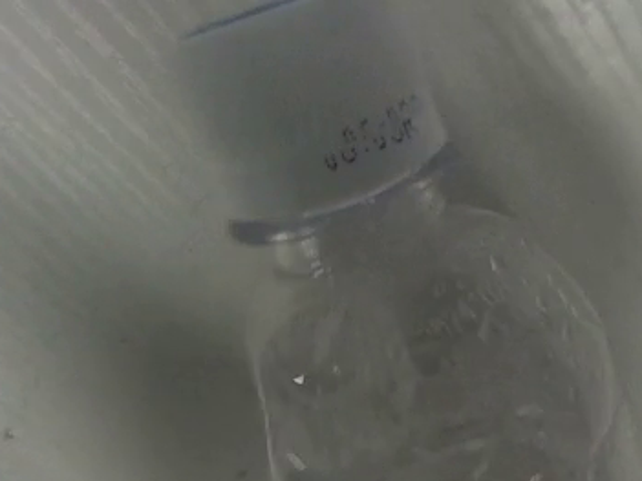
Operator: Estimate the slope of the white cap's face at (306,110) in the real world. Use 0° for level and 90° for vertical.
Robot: 1°
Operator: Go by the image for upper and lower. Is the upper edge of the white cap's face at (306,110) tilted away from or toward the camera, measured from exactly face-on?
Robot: Toward
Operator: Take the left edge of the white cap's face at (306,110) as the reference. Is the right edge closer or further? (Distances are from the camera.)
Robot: Closer
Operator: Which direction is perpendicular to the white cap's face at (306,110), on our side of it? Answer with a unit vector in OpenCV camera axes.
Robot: [-0.12, 0.35, -0.93]
